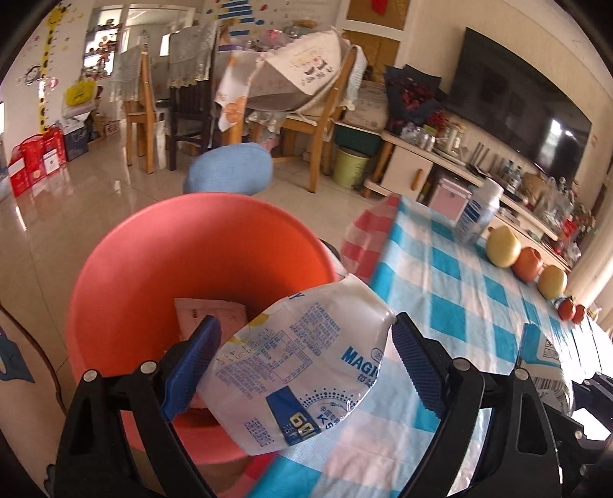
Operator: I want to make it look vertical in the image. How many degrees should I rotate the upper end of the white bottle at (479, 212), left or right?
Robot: turn it left by 30 degrees
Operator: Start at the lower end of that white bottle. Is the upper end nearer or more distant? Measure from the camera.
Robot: nearer
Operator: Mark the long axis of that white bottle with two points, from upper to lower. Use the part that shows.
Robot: (495, 181) and (461, 242)
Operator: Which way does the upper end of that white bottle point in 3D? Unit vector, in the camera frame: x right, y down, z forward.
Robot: (0.23, -0.76, -0.60)
